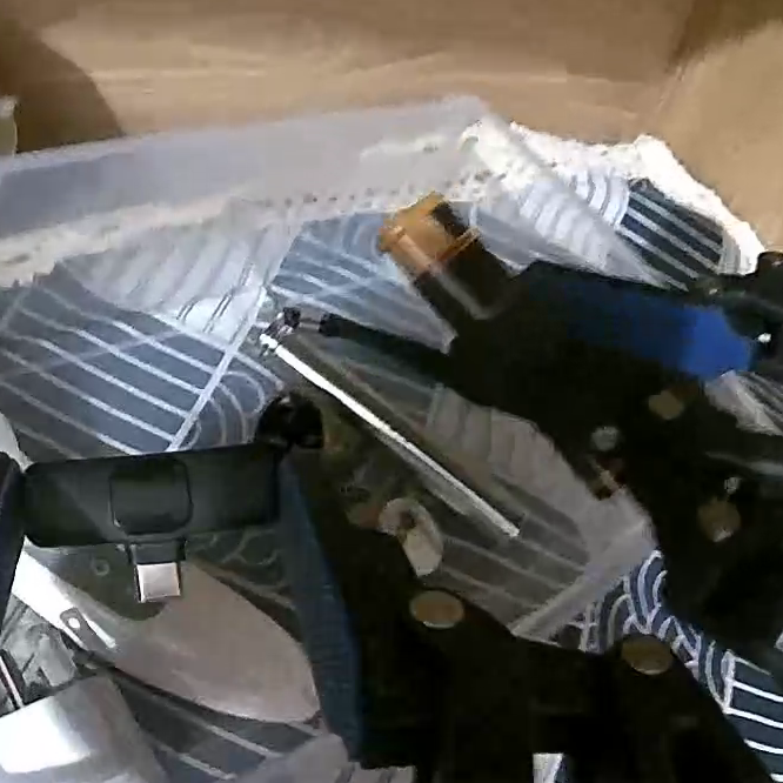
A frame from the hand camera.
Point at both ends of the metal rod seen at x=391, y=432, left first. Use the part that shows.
x=264, y=326 and x=515, y=538
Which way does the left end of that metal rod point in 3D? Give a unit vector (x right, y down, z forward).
(-0.77, -0.64, 0.01)
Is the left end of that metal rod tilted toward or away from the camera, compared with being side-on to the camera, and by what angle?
Toward by 2 deg.
